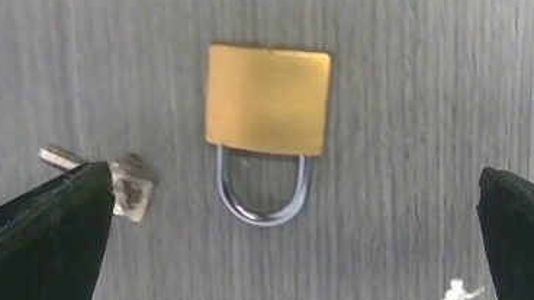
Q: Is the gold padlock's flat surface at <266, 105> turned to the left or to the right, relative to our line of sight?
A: Left.
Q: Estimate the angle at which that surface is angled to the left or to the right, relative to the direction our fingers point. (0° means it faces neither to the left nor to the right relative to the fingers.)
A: Left by 12 deg.
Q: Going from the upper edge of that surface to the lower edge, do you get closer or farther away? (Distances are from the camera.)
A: Farther away.
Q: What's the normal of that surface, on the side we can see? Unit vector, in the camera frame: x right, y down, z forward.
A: (-0.21, 0.25, -0.94)
